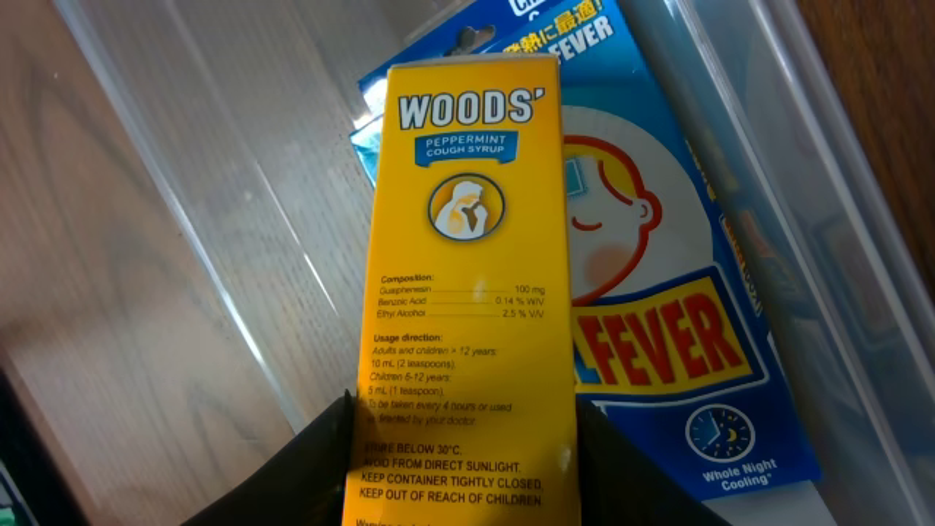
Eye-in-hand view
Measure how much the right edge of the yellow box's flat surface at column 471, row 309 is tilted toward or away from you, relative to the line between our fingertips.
8 degrees toward me.
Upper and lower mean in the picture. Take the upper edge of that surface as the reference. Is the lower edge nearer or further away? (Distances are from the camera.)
Nearer.
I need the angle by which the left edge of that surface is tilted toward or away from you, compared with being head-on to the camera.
7 degrees away from me.
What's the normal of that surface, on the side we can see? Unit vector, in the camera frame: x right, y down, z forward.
x=-0.13, y=-0.31, z=-0.94
